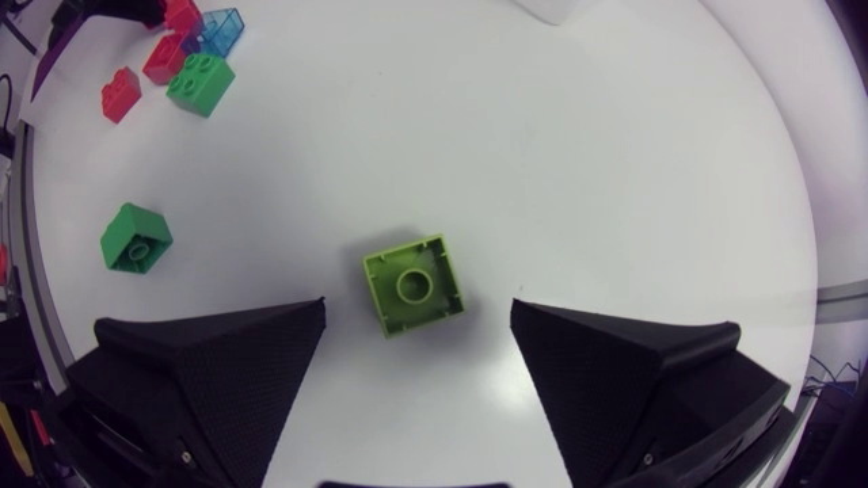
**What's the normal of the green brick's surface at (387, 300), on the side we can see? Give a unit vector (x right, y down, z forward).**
(0.14, -0.19, -0.97)

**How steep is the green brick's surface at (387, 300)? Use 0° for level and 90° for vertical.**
4 degrees

